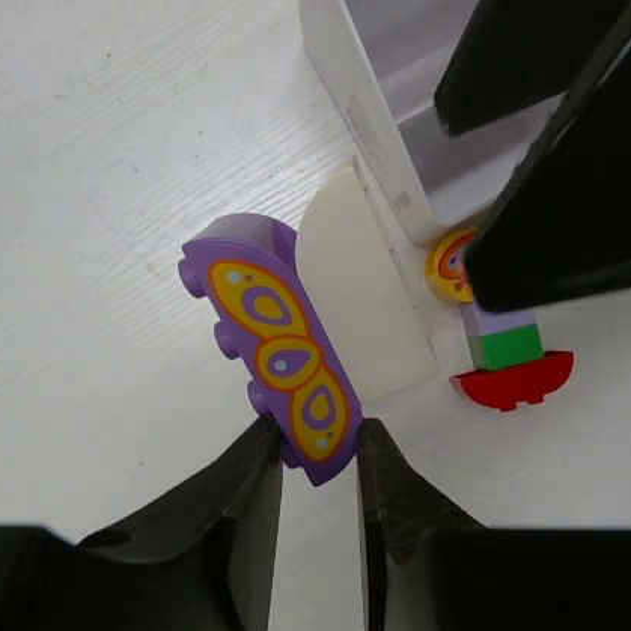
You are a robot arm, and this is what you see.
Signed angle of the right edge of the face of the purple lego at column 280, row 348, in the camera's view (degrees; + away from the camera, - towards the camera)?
-7
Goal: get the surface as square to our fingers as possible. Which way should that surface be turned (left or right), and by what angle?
Turn it right by 1 deg
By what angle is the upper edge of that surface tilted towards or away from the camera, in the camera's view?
Towards the camera by 22 deg
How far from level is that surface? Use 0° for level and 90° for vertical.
21 deg
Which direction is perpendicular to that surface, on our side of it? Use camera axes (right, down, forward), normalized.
[-0.06, 0.32, -0.95]
